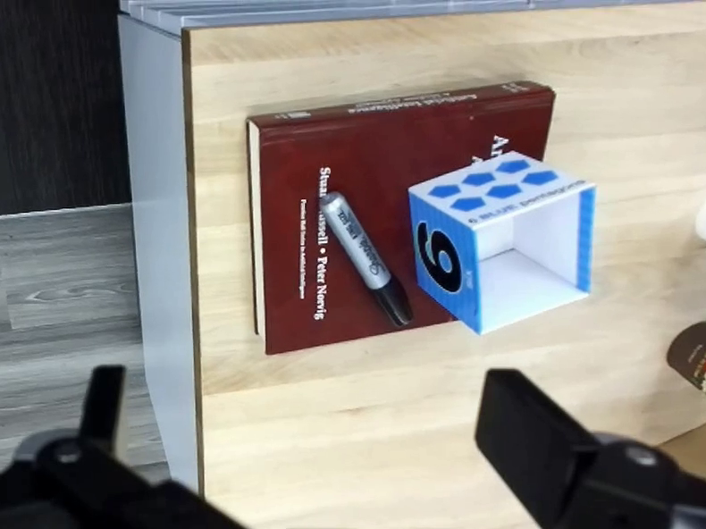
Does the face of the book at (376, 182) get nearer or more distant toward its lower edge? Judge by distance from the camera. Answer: More distant.
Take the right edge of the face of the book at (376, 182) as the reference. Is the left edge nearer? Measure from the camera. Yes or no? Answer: Yes.
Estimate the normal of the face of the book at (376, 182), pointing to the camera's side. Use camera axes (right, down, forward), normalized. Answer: [0.40, 0.39, -0.83]
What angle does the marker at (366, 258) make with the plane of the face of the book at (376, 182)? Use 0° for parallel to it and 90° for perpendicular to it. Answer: 2 deg.
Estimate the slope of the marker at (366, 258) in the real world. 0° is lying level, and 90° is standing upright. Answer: 3 deg.
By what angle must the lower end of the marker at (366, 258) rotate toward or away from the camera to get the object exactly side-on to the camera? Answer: Turn it 37 deg toward the camera.
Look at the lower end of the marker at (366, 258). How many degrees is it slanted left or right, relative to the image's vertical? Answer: 33 deg right.
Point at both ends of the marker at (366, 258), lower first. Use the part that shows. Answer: (408, 323) and (325, 194)
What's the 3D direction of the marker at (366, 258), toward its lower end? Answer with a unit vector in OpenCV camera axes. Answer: [0.44, 0.68, 0.59]
